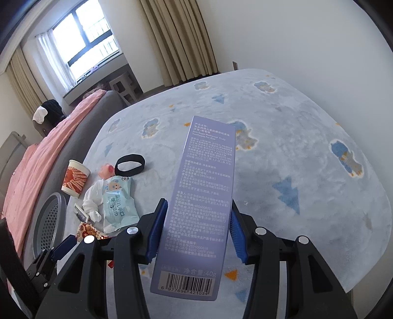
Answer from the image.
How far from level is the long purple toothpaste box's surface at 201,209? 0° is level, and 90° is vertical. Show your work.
Normal (right, down, forward): x=0.16, y=-0.54, z=-0.83
Up: x=-0.28, y=-0.64, z=-0.72
Result: 26°.
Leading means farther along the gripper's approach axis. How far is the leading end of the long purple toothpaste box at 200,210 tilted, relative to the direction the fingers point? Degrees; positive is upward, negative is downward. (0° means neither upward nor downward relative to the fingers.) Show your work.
Ends: upper 214,118; lower 183,300
Axis, lower to upper (right, down, forward): x=0.17, y=-0.81, z=0.56
Fingers: x=0.00, y=-0.23, z=0.97
Result: 42
